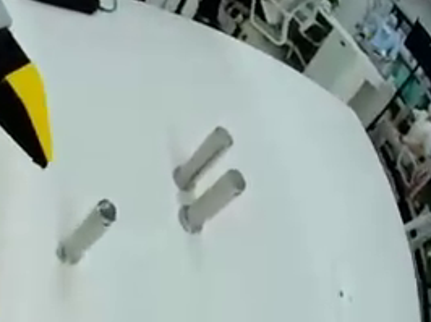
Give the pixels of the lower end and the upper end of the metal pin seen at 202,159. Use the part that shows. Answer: 176,185 and 227,131
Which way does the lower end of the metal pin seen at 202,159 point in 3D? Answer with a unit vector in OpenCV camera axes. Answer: (-0.62, 0.57, 0.53)
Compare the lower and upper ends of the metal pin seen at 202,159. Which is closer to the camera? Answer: Upper
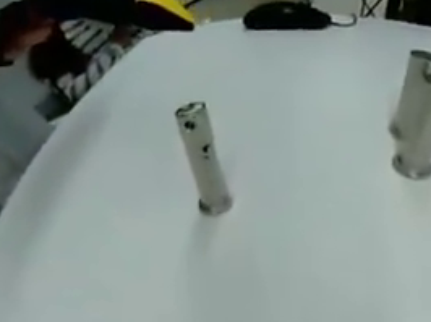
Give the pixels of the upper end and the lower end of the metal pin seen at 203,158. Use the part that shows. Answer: 188,103 and 219,214
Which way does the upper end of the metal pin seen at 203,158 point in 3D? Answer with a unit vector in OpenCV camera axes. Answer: (-0.21, -0.77, -0.60)
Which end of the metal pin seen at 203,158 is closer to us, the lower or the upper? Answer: Upper
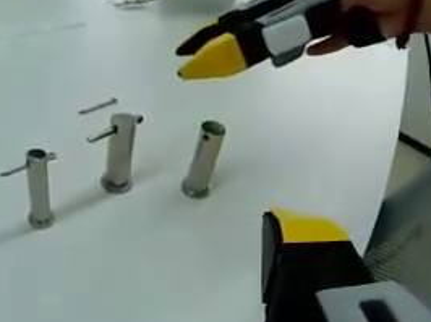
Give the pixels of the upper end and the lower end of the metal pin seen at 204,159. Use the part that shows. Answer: 215,121 and 192,197
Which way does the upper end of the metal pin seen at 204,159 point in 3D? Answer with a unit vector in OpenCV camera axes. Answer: (0.25, -0.78, -0.58)
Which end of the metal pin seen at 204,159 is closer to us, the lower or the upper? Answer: Upper
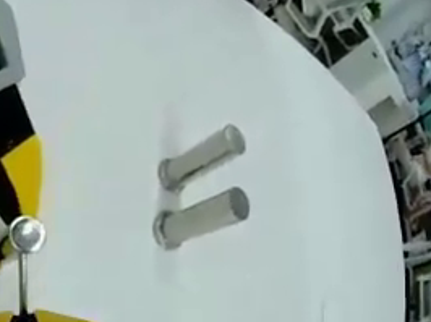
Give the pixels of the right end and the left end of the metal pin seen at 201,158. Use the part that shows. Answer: 242,134 and 160,181
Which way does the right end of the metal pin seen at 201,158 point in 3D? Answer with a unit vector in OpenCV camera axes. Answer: (0.72, -0.37, -0.59)
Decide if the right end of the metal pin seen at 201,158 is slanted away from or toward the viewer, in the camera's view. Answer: Toward
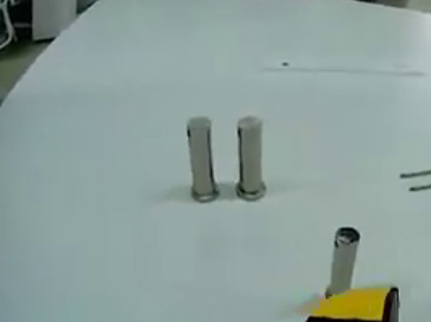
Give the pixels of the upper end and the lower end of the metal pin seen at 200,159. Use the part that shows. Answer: 198,117 and 205,201
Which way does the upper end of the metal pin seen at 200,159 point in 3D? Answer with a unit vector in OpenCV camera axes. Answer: (-0.04, -0.81, -0.59)
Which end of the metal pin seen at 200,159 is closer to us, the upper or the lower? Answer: Upper
